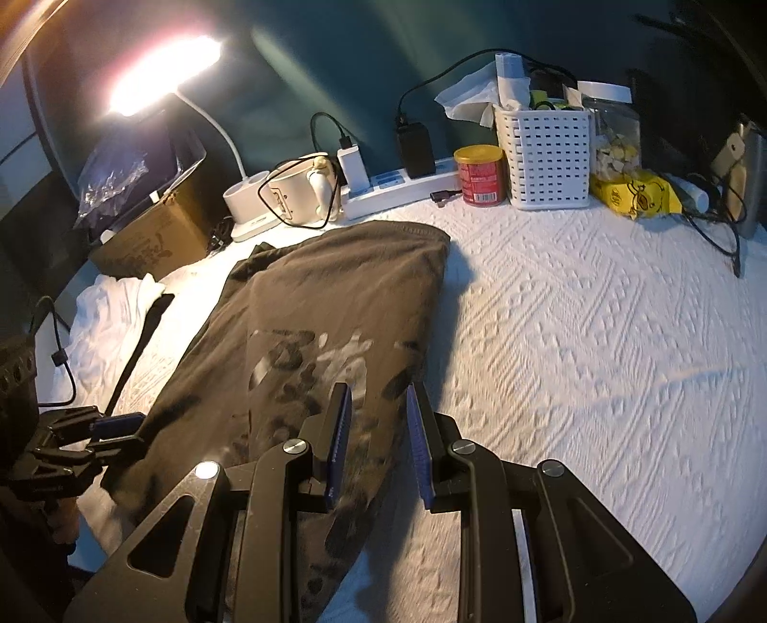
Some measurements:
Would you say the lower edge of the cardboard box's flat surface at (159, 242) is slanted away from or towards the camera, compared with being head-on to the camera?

away

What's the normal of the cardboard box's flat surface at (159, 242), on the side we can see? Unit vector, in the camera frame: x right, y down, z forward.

[0.18, 0.73, -0.66]

